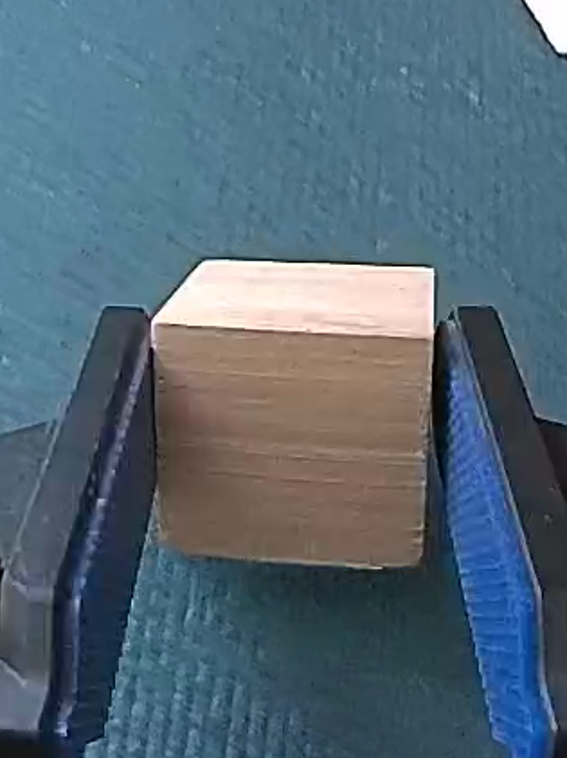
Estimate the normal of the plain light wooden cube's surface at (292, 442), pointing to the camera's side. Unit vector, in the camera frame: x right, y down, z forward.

x=-0.13, y=0.44, z=-0.89

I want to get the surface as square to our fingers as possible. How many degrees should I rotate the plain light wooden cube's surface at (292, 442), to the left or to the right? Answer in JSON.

{"turn": "right", "degrees": 7}

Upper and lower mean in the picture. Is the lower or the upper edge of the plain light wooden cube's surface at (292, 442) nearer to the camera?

the upper edge

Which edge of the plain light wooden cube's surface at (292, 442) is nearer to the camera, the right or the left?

the right edge

